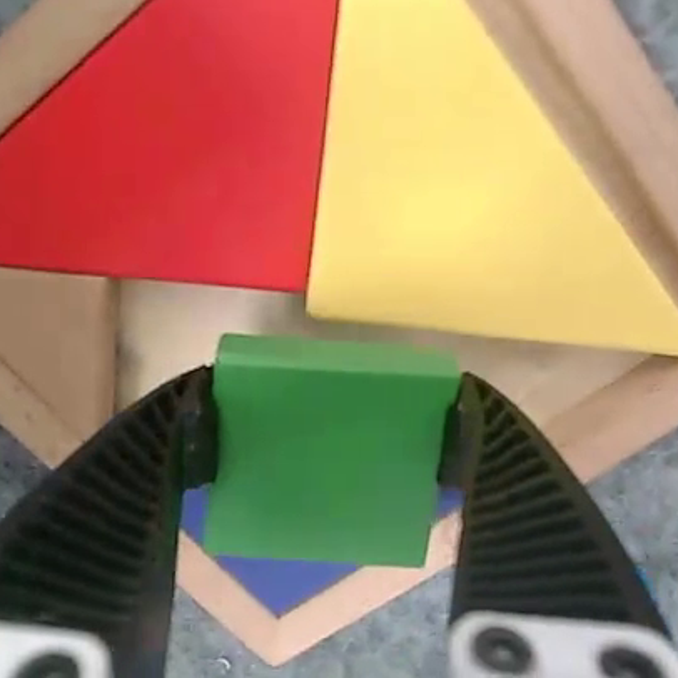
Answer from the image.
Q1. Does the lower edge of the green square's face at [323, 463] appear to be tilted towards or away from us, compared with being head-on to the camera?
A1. Away

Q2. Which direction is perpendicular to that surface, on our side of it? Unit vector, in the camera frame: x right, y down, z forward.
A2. (-0.01, 0.36, -0.93)

